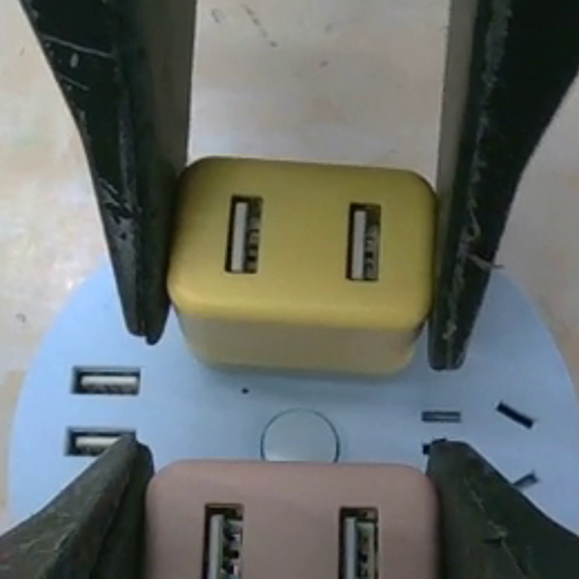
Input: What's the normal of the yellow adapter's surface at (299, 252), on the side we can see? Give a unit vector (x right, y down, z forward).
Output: x=-0.02, y=-0.26, z=-0.96
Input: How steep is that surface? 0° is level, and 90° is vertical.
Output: 5°
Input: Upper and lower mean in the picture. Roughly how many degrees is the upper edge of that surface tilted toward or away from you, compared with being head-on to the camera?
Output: away from me by 17°
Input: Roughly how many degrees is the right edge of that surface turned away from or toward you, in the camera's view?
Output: 0°
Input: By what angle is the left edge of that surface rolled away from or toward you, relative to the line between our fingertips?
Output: toward me by 1°
